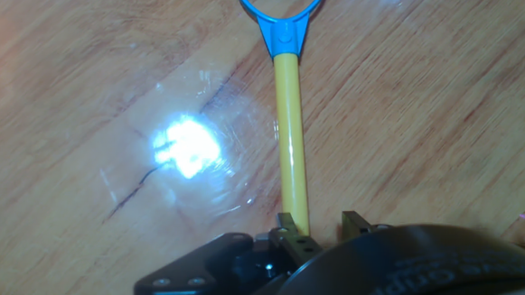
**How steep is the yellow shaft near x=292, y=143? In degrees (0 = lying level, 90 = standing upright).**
2°

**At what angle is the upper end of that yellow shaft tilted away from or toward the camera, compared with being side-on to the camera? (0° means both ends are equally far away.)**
4° away

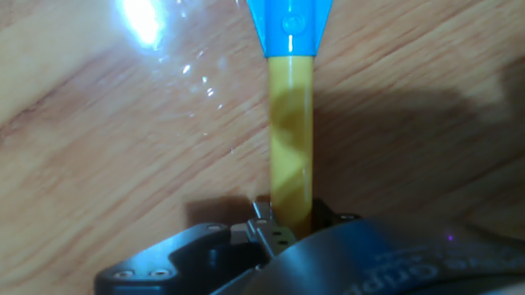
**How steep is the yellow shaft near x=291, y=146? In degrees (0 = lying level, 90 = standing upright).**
7°

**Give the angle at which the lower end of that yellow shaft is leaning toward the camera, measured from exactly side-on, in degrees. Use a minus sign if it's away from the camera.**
-5

